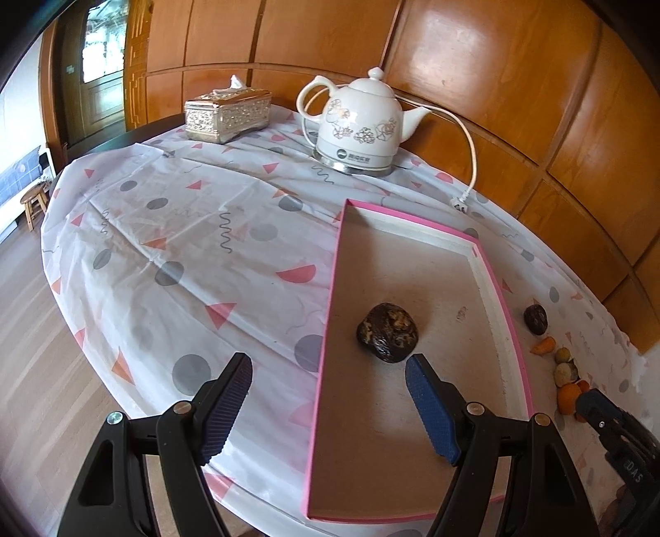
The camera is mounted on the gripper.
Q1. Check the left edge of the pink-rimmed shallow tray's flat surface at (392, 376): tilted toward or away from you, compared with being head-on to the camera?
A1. toward me

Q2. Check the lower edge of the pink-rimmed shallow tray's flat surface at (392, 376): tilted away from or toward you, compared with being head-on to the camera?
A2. toward me

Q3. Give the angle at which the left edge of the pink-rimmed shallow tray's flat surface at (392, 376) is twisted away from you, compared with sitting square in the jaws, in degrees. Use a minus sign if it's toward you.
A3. -11

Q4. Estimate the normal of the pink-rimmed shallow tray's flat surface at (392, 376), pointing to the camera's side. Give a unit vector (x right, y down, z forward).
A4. (0.21, -0.68, -0.71)

